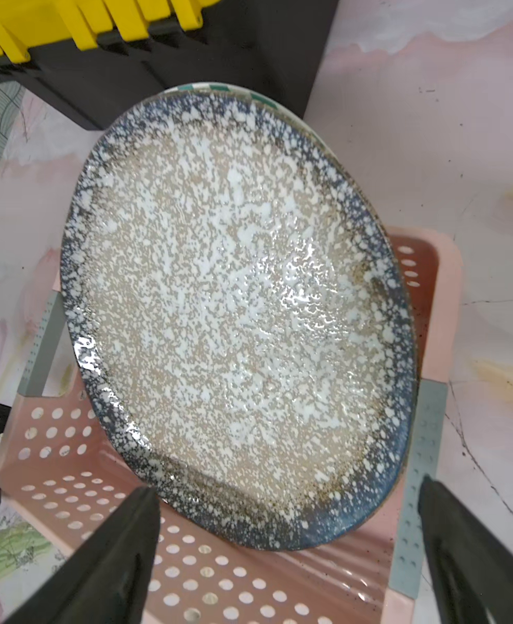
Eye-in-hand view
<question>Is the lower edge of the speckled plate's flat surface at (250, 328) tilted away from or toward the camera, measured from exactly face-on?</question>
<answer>Away.</answer>
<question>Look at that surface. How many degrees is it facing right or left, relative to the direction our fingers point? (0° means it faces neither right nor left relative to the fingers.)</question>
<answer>Left by 30 deg.</answer>
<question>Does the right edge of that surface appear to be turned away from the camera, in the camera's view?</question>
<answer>No.</answer>
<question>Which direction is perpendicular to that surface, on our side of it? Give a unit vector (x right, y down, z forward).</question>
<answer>[-0.56, 0.25, -0.79]</answer>
